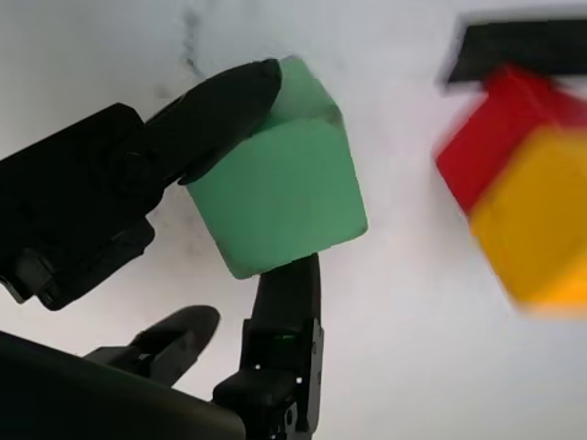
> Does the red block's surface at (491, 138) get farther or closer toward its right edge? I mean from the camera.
Closer
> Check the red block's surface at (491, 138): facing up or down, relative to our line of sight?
Up
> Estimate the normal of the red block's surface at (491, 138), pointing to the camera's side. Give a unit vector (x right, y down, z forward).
x=-0.92, y=-0.25, z=-0.30
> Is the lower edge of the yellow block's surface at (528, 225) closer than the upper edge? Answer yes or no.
Yes
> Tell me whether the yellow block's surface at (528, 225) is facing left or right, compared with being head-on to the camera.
Left
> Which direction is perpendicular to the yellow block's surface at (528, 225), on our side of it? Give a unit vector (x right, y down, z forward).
x=-0.94, y=-0.09, z=-0.32
